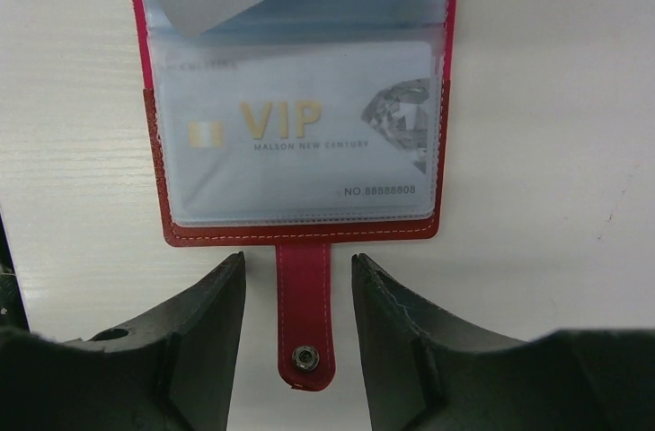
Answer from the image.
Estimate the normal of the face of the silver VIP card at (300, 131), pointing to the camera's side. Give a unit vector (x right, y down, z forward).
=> x=0.08, y=0.27, z=-0.96
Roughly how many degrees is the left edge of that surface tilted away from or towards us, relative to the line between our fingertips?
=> 1° towards us
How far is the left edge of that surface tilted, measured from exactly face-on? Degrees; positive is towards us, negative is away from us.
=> 1
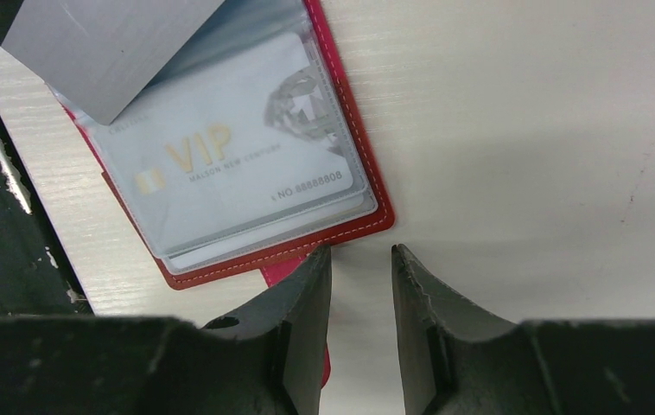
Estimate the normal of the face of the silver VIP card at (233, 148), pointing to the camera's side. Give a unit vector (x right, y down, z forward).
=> x=-0.20, y=0.31, z=-0.93
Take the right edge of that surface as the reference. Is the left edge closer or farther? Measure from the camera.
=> farther
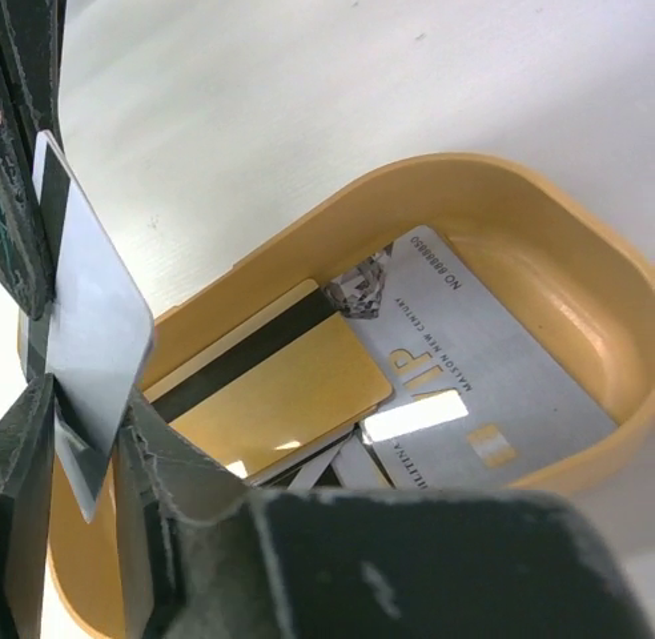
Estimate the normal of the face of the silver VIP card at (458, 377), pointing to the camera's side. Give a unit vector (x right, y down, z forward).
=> x=-0.30, y=-0.38, z=-0.88
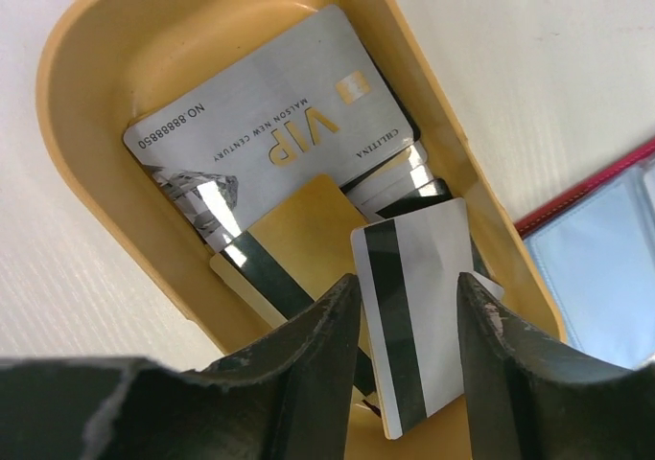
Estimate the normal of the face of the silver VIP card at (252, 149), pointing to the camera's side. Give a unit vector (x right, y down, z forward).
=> x=0.14, y=0.16, z=-0.98
